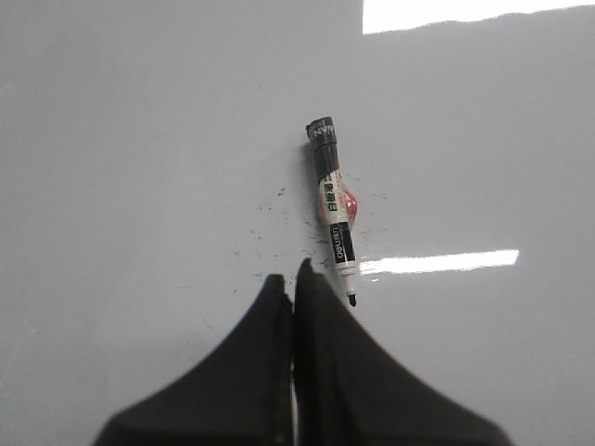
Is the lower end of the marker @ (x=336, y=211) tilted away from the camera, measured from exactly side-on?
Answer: nope
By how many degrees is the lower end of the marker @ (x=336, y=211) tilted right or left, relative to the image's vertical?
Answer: 10 degrees right
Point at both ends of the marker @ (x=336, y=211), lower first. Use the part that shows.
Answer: (x=353, y=306) and (x=319, y=118)
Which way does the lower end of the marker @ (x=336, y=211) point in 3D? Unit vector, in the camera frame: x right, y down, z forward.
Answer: [0.16, 0.98, -0.15]
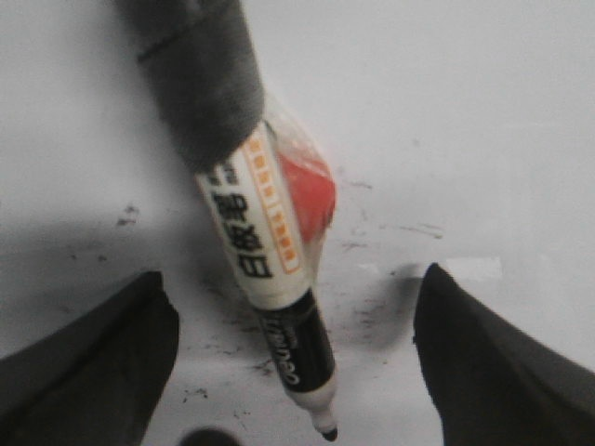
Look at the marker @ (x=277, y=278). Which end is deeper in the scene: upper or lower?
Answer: the lower end
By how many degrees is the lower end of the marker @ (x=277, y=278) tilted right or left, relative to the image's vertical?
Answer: 19 degrees right
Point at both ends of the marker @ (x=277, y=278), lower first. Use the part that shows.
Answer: (x=331, y=441) and (x=228, y=133)
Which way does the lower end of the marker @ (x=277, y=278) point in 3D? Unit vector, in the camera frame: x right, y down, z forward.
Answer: [0.24, 0.82, 0.52]
